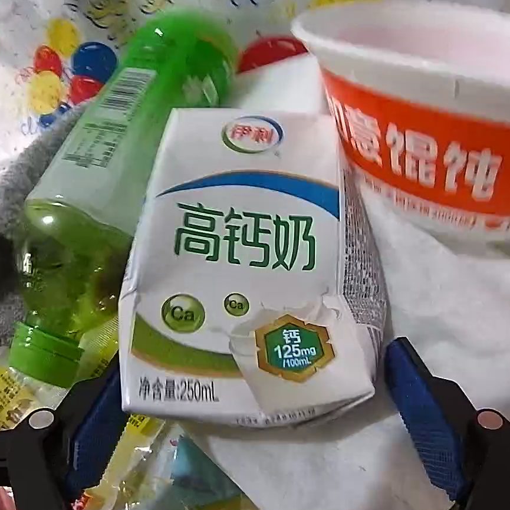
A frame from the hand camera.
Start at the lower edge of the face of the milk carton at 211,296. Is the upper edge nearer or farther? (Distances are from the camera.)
farther
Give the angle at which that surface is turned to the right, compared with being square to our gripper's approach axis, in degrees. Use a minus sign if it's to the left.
11
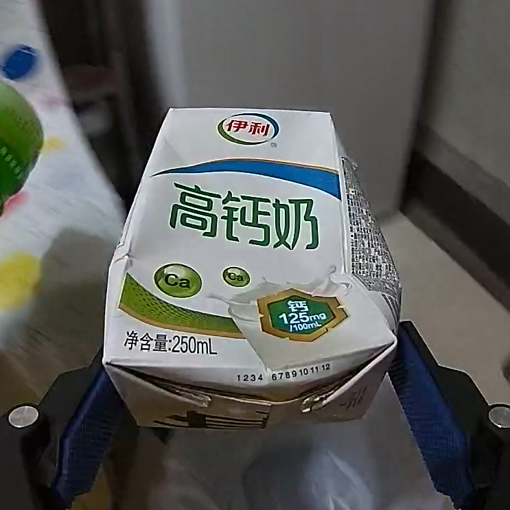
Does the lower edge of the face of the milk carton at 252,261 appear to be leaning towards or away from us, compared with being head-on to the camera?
towards us
